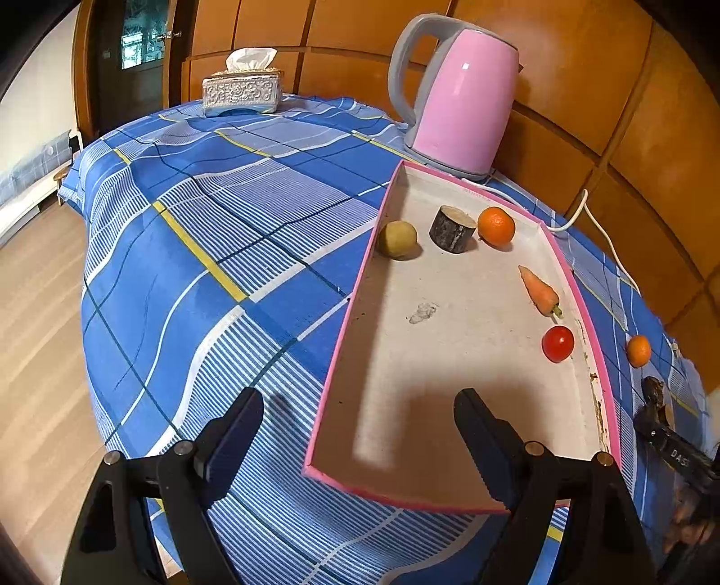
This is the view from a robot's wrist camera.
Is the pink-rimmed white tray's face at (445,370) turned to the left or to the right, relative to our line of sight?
to the right

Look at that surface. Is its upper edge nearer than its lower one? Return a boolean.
false

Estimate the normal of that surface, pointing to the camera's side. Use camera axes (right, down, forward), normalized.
[0.21, -0.65, -0.73]

